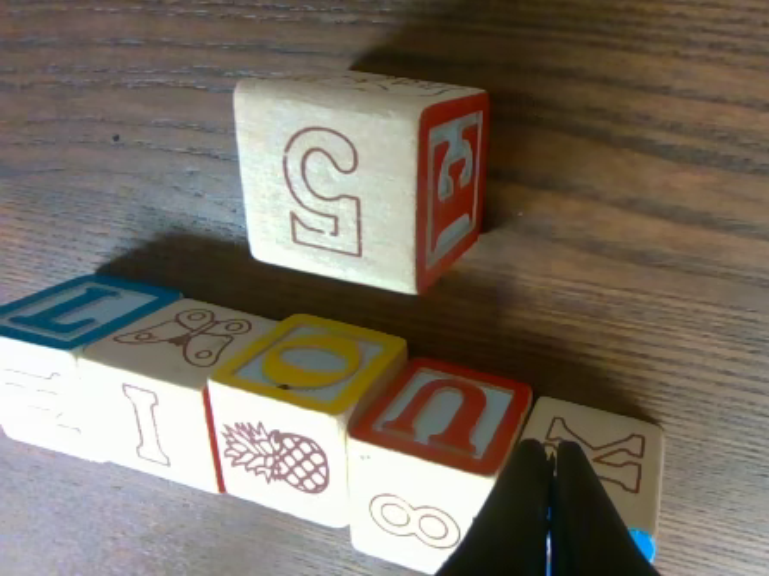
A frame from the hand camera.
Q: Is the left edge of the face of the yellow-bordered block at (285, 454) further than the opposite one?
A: yes
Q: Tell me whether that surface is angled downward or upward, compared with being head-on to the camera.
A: down
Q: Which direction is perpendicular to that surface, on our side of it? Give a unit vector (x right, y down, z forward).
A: x=-0.48, y=0.38, z=-0.79
